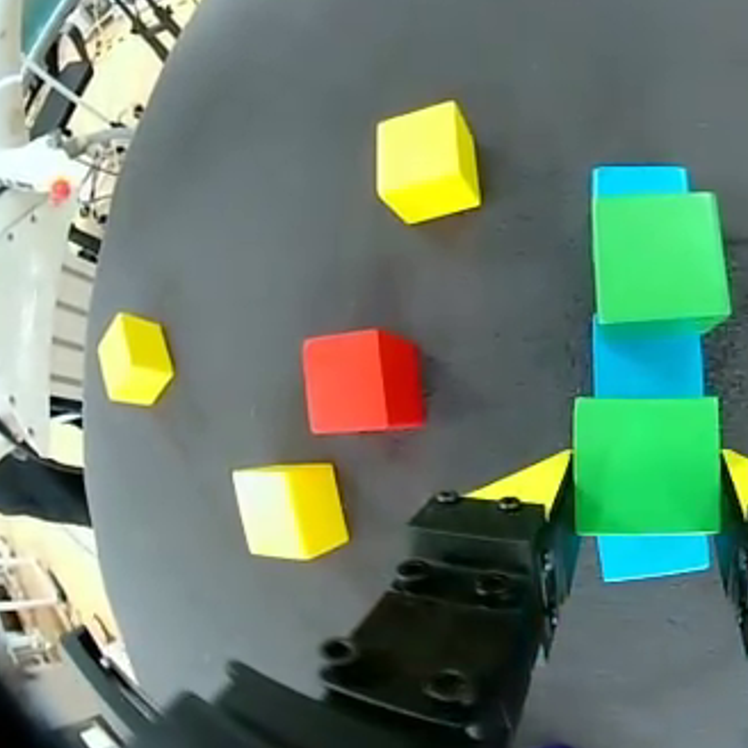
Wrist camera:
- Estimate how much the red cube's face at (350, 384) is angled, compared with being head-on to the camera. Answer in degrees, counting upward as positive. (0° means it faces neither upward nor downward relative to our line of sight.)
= 3
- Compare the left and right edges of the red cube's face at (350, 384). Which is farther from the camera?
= the left edge
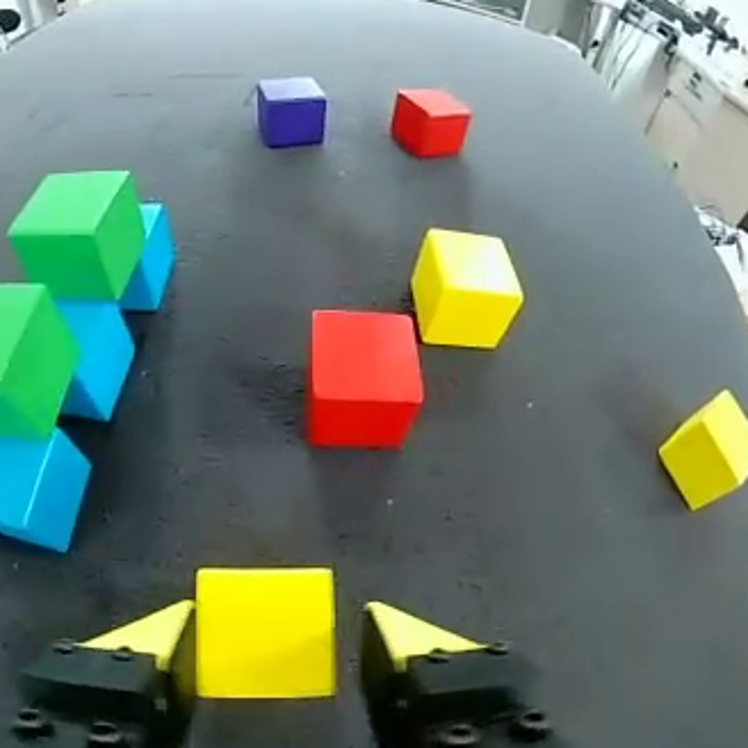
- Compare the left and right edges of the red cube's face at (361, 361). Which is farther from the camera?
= the right edge
